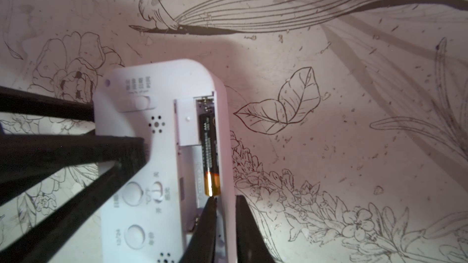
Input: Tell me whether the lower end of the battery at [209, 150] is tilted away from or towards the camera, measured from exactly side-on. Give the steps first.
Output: Ends: lower [213, 195]; upper [205, 108]
Axis, upper to lower (right, down, forward): [0.09, 0.99, 0.09]
Result: away
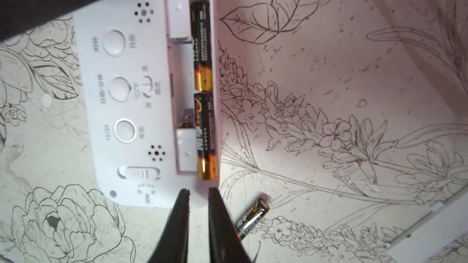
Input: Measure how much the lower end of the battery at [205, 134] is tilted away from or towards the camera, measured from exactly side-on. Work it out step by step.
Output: Ends: lower [208, 179]; upper [202, 91]
Axis, upper to lower (right, down, forward): [0.02, 0.94, 0.35]
Result: away by 22°
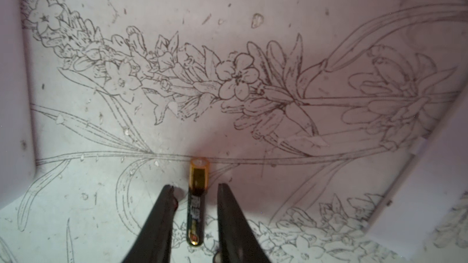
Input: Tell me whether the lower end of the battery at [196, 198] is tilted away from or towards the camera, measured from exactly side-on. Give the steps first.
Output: Ends: lower [194, 246]; upper [198, 158]
Axis, upper to lower (right, down, forward): [-0.09, 0.96, 0.26]
Result: away
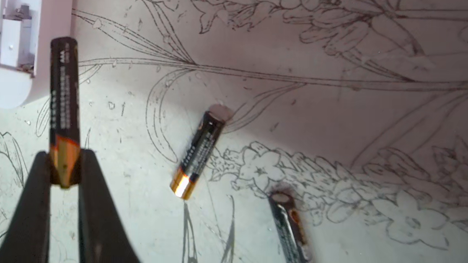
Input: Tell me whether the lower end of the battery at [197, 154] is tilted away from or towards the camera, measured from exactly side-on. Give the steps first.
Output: Ends: lower [177, 196]; upper [216, 115]
Axis, upper to lower (right, down, forward): [-0.47, 0.85, 0.24]
Result: away
